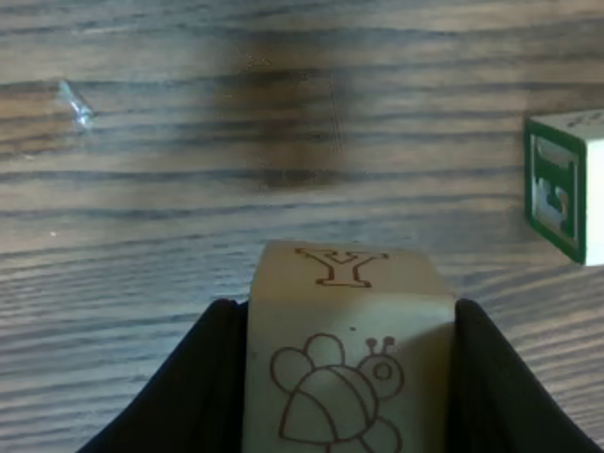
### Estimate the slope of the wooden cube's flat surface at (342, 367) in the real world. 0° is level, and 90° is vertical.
12°

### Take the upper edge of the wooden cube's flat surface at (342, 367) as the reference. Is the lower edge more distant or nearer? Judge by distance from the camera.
more distant

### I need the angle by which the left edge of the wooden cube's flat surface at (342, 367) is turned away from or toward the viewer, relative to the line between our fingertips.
toward by 4°

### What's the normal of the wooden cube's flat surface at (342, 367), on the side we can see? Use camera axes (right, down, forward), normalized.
x=0.02, y=0.15, z=-0.99

